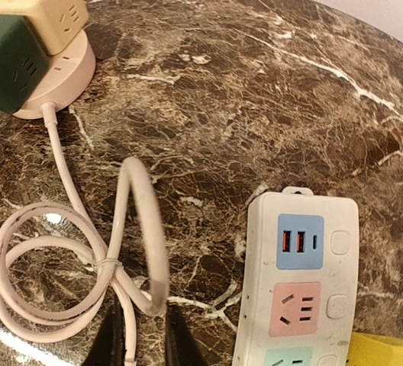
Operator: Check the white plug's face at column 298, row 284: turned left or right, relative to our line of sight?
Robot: right
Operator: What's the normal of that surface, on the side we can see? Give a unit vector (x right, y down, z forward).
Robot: (0.08, -0.28, -0.96)
